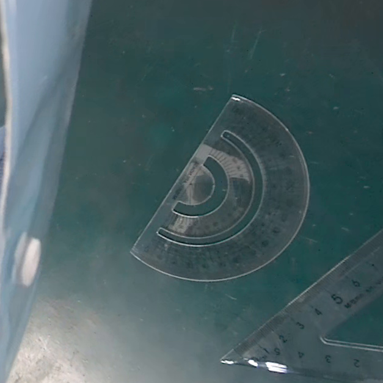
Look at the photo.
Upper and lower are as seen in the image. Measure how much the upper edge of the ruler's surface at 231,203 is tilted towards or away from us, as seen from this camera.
0 deg
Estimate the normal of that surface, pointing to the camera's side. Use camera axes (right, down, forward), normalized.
x=-0.03, y=-0.02, z=-1.00
